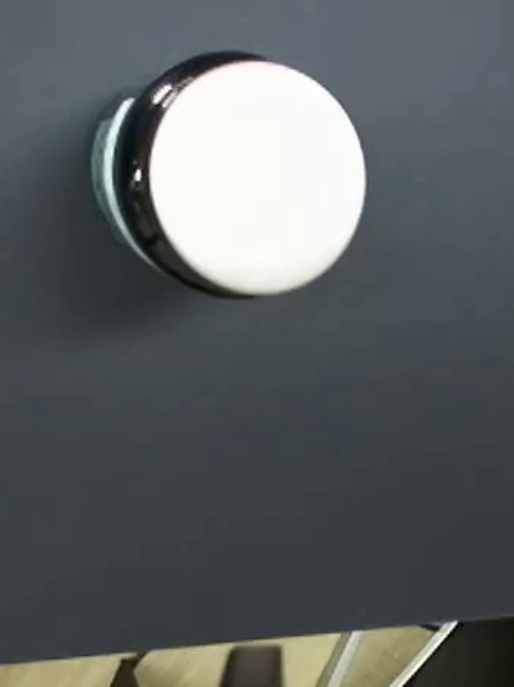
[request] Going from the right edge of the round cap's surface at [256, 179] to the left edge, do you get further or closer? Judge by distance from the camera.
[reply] closer
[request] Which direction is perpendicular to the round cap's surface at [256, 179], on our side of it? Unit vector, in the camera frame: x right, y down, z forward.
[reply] [0.21, 0.11, -0.97]
